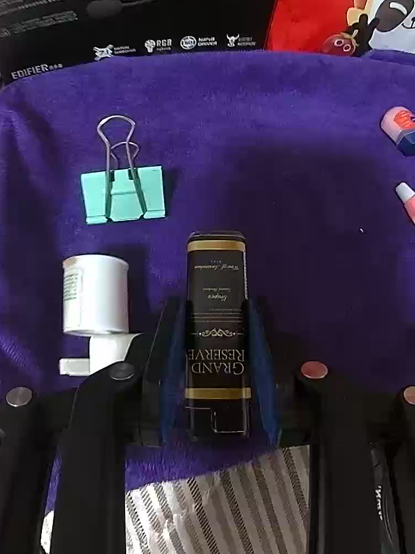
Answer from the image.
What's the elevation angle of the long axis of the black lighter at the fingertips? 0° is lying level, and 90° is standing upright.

1 deg

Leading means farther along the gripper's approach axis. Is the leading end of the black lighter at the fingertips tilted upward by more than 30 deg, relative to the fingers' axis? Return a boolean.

true

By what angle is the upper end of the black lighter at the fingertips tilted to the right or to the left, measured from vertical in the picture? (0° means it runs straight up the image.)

1 deg left

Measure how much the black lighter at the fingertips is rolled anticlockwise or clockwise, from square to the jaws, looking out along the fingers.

2 deg anticlockwise

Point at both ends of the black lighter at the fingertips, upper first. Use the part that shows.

214,232 and 218,439

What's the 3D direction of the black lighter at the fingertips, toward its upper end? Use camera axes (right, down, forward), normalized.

x=-0.01, y=-0.97, z=0.25

